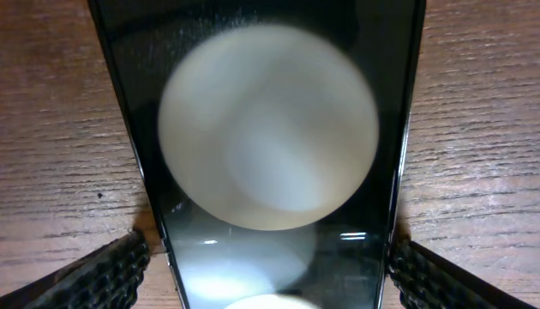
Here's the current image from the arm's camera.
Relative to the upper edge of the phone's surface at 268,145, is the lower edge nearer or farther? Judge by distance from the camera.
farther

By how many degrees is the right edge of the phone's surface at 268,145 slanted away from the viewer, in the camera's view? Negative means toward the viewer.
-2

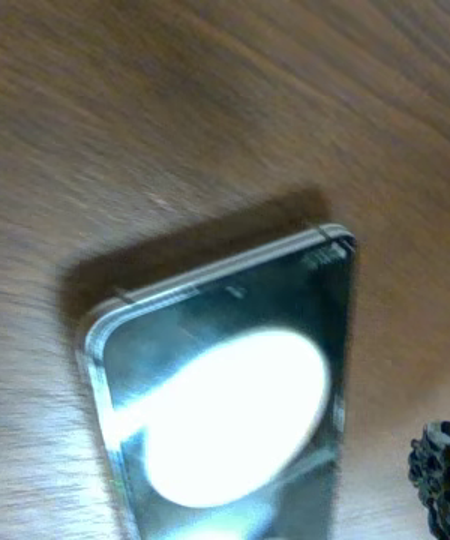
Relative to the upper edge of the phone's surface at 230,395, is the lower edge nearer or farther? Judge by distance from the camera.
farther

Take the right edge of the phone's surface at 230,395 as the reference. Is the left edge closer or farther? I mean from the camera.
closer

